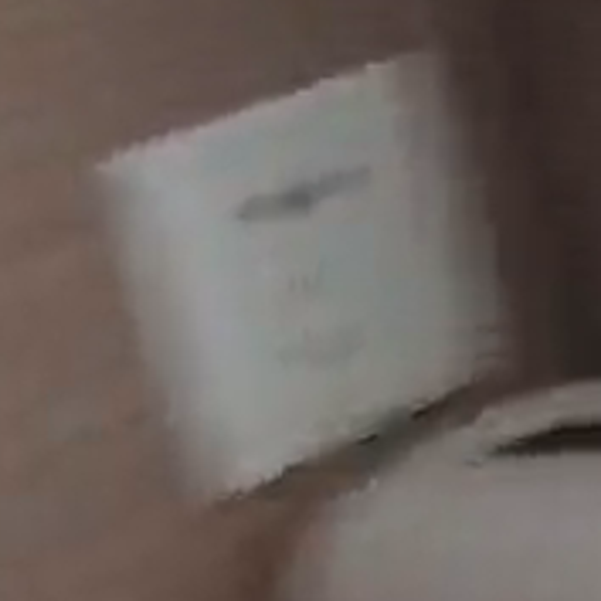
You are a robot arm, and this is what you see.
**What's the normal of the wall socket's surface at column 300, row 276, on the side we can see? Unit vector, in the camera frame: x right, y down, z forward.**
x=0.58, y=-0.09, z=-0.81

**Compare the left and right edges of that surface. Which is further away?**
right

